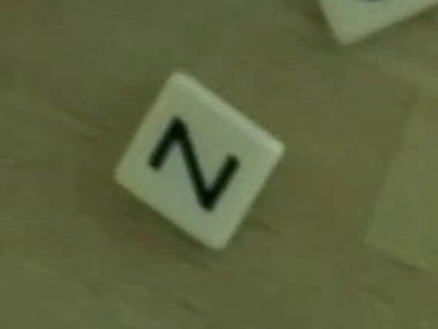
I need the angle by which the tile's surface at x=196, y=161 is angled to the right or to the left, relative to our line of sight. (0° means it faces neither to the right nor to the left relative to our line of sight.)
to the left by 19°
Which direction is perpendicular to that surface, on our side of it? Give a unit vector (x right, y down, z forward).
(-0.31, 0.03, -0.95)
